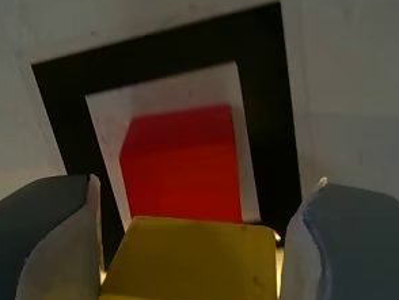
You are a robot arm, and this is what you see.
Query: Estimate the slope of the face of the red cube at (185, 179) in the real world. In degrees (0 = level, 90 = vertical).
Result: 6°
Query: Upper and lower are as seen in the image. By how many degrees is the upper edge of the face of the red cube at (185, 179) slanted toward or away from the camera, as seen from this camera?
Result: toward the camera by 20°
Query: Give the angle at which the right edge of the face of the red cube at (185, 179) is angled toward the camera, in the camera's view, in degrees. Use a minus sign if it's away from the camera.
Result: 2
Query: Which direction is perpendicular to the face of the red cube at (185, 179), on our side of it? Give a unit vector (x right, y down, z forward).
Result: x=-0.01, y=0.29, z=-0.96
